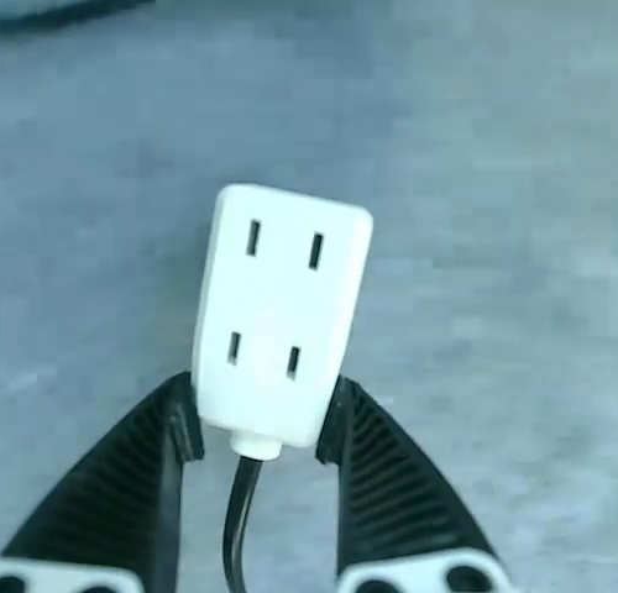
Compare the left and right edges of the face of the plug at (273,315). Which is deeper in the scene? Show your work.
Normal (right, down, forward): [-0.19, 0.18, -0.97]
Result: left
